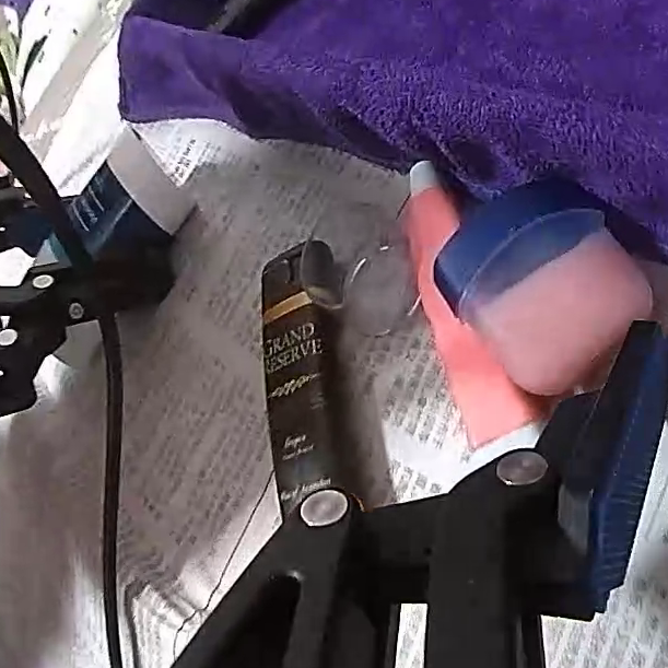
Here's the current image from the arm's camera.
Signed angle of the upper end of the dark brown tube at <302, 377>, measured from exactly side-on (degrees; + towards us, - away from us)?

-29

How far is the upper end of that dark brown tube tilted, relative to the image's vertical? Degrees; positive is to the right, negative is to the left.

-4

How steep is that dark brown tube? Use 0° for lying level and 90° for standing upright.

3°

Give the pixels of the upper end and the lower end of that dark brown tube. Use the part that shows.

<297, 237> and <319, 515>

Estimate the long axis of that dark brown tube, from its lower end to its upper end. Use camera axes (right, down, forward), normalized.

[-0.04, -0.85, 0.52]

